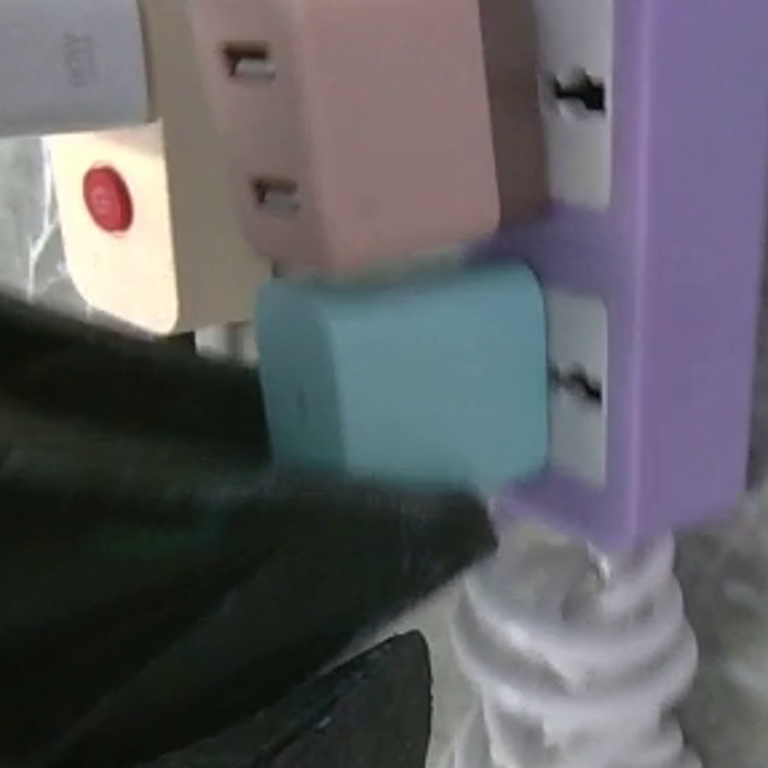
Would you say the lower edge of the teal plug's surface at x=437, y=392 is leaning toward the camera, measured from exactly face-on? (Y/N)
N
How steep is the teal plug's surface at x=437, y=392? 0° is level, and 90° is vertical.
73°
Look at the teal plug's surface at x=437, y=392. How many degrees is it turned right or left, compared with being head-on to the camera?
right by 31°
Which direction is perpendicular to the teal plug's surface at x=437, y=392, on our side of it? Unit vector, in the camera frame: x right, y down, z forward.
x=0.45, y=0.23, z=-0.86
